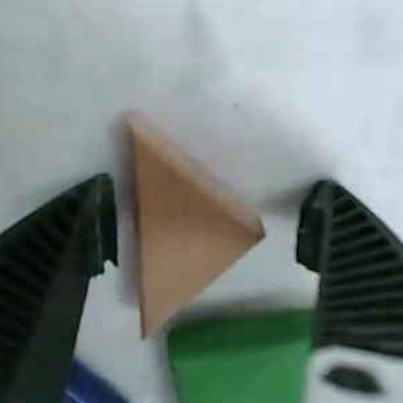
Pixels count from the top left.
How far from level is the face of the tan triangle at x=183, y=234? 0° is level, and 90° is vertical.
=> 1°
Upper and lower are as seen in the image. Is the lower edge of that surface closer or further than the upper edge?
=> Further
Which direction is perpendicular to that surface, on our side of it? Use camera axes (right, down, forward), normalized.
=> x=0.02, y=0.49, z=-0.87
